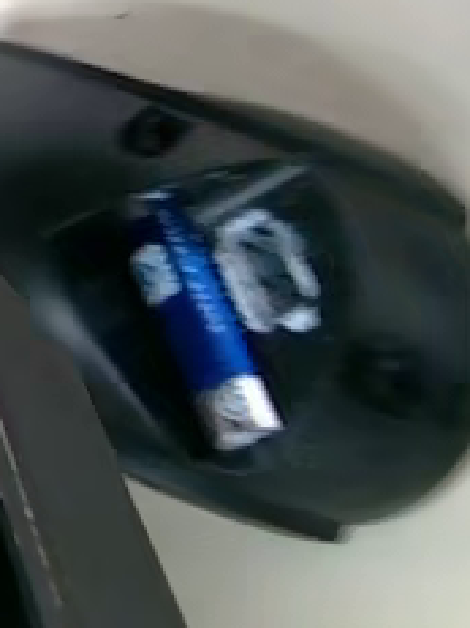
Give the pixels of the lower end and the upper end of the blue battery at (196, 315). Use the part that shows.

(252, 446) and (143, 194)

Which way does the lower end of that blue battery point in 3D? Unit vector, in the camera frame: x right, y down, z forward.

[0.34, 0.91, -0.22]

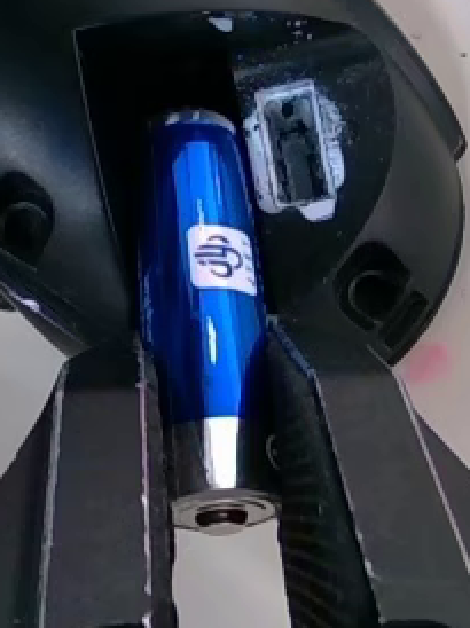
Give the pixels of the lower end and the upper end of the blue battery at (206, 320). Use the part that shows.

(218, 533) and (193, 109)

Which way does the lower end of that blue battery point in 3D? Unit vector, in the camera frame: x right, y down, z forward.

[0.07, 0.91, -0.42]

